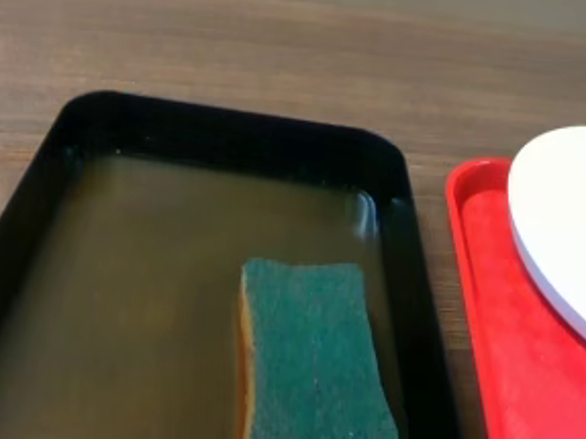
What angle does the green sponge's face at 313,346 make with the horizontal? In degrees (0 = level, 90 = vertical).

3 degrees

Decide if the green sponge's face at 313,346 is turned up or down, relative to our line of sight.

up

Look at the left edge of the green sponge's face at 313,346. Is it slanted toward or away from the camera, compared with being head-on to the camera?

toward

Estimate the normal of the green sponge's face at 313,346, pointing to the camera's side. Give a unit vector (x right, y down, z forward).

[0.16, -0.70, -0.69]

